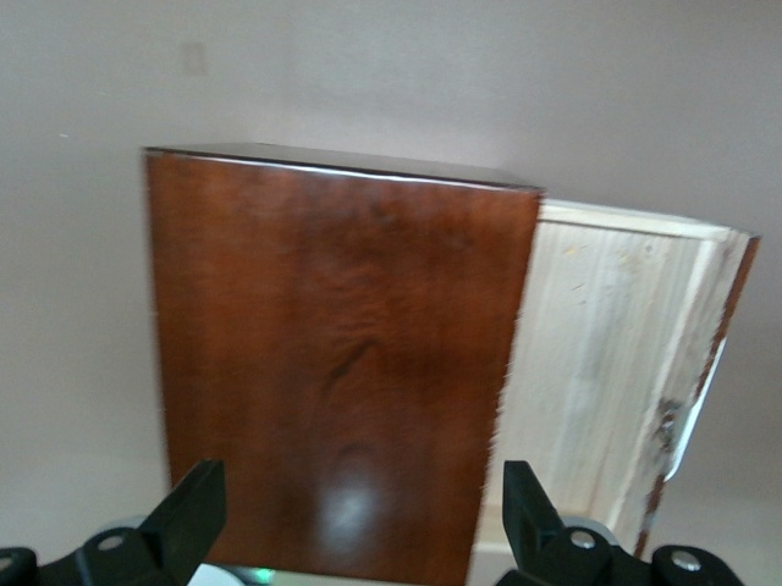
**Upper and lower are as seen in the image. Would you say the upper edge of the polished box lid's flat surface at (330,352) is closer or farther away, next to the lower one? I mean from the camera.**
closer

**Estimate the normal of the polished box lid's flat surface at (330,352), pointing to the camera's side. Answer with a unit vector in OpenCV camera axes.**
x=-0.05, y=0.31, z=-0.95

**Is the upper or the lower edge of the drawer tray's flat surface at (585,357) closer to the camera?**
the upper edge

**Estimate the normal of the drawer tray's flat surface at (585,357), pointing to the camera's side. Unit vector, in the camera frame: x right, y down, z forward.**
x=0.02, y=0.31, z=-0.95

